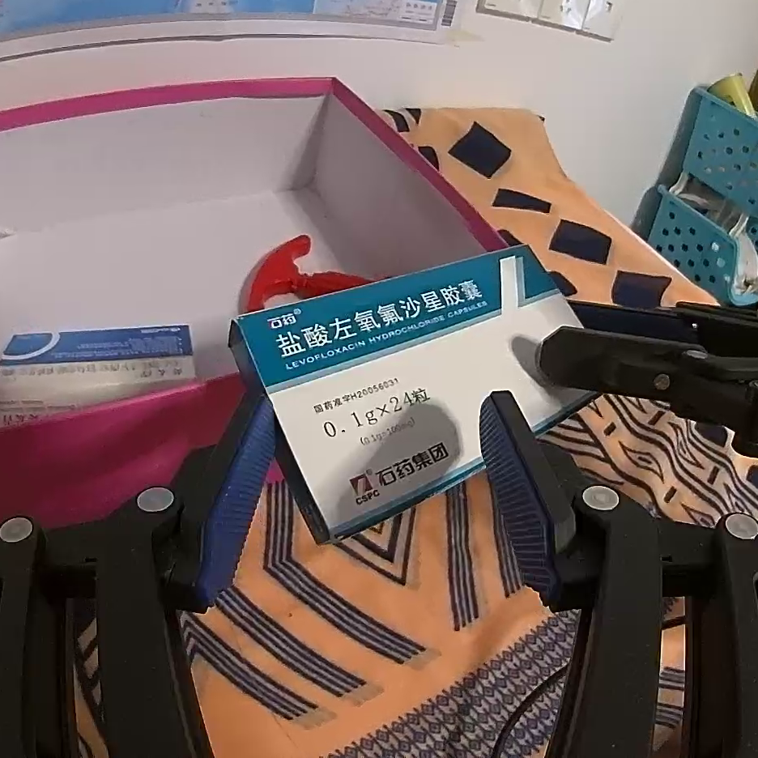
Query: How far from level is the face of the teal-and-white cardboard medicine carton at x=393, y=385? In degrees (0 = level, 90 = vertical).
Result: 24°
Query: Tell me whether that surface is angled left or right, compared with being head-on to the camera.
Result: Right
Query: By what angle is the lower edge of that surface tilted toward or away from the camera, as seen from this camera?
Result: 12° toward
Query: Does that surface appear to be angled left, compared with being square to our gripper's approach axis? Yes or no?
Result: No
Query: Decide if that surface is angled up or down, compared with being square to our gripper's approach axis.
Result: Up
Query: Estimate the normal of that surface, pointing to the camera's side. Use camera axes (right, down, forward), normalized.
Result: (0.29, -0.20, -0.94)
